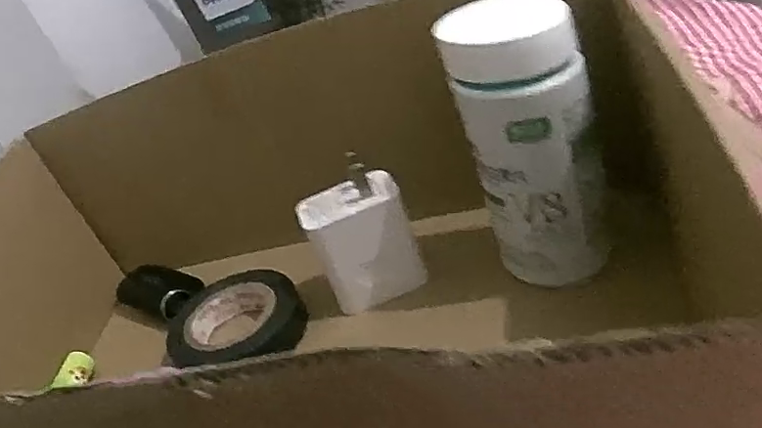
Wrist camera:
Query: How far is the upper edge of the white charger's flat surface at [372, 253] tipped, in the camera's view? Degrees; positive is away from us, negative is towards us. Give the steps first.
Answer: Normal (right, down, forward): [0.25, 0.40, -0.88]
Result: -27
